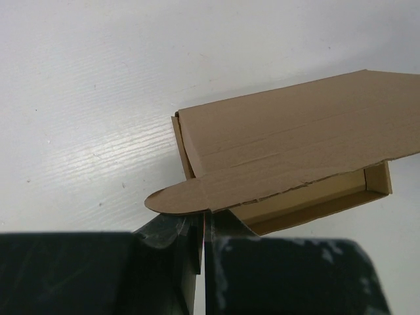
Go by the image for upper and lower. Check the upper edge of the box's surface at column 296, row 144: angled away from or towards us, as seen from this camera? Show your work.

Normal (right, down, forward): [-0.16, -0.88, -0.45]
Result: away

